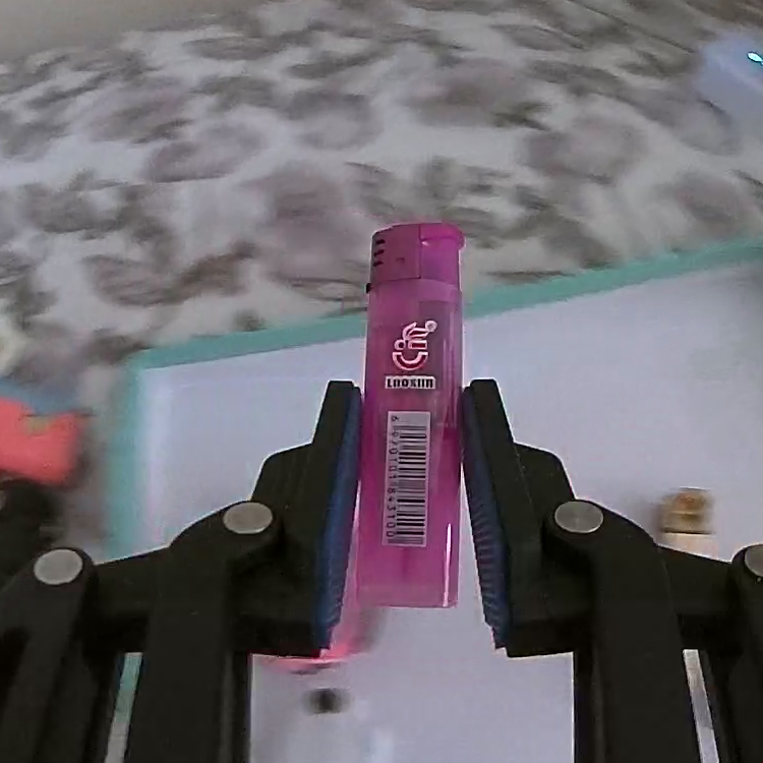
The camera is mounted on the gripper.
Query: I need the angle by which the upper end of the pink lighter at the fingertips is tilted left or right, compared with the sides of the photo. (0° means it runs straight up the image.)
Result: right by 2 deg
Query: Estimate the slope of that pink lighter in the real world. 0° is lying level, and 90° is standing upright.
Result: 18 deg
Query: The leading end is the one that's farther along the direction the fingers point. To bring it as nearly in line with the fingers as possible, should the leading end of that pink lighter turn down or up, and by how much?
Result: turn it down by 56 deg
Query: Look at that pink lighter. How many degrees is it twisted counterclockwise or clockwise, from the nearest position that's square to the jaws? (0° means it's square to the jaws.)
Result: clockwise by 2 deg
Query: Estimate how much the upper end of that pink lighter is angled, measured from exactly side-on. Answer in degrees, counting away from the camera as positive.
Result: 3
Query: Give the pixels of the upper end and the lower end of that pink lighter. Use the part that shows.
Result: (418, 223) and (406, 607)
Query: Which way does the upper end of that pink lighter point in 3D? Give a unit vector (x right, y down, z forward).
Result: x=0.04, y=-0.99, z=0.10
